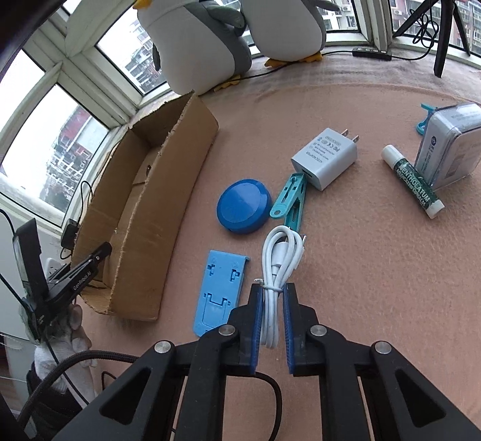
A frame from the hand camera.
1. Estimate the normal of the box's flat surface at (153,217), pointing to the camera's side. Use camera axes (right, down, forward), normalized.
(0.90, 0.07, -0.43)
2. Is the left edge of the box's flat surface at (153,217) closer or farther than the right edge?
Closer.
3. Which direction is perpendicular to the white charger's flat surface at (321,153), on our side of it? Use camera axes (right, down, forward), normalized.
(-0.47, -0.38, -0.79)
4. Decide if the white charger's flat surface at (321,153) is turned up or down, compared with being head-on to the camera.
Up.
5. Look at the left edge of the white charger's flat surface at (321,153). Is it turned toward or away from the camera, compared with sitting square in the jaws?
Away.
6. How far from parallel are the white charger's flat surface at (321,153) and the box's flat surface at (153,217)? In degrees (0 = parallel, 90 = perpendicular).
84°.
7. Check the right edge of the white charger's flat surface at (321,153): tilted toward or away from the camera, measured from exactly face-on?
Toward.
